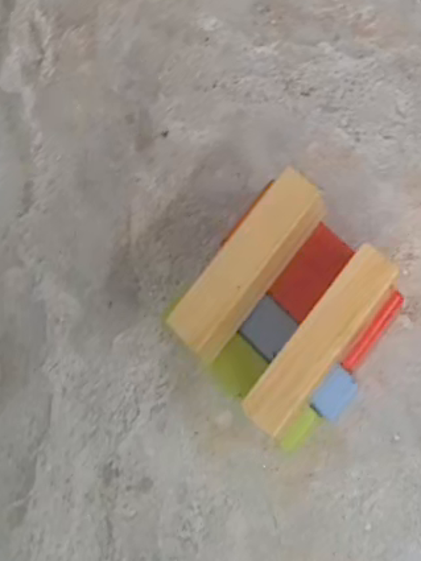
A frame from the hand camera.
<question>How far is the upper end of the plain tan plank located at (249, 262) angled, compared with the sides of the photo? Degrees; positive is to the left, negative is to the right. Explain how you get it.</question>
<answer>Ends: upper (309, 180); lower (186, 347)
Result: -36</answer>
